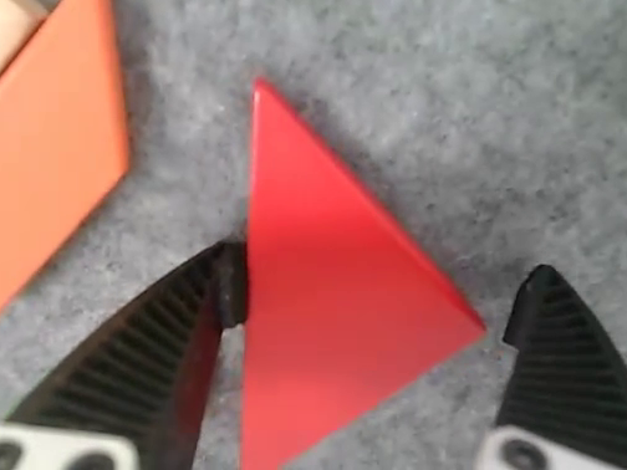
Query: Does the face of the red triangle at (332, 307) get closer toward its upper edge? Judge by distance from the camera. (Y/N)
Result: Y
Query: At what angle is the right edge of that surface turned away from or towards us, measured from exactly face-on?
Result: 0 deg
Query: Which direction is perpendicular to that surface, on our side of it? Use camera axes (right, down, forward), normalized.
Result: x=-0.03, y=0.52, z=-0.85
